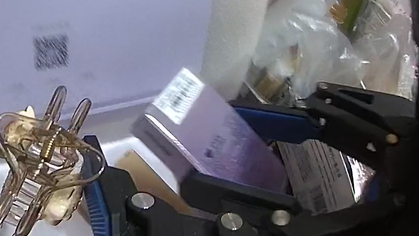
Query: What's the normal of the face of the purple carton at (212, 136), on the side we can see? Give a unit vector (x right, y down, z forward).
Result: (0.62, -0.48, -0.62)
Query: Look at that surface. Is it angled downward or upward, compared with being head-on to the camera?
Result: up
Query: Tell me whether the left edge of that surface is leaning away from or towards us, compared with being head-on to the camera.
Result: towards
